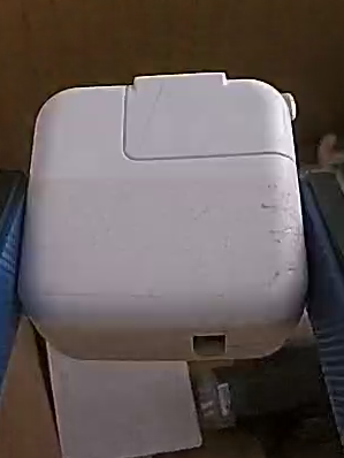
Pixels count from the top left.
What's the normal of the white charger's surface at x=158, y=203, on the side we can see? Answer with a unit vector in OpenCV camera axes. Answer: [-0.04, -0.41, -0.91]
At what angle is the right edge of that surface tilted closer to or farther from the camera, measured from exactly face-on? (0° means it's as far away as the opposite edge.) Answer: Closer by 3 degrees.
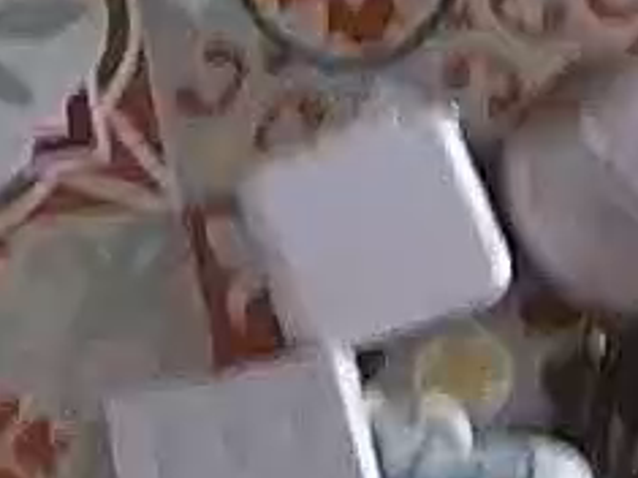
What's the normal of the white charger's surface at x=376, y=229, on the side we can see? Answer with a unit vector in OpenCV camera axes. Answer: [-0.02, -0.11, -0.99]
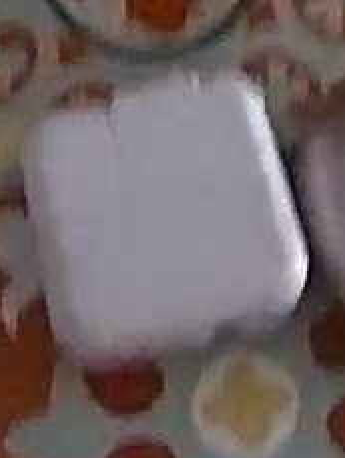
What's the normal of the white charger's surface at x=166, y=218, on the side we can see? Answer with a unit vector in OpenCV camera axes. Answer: [0.03, -0.26, -0.97]
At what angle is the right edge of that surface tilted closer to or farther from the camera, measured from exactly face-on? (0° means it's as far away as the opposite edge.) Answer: Farther by 2 degrees.
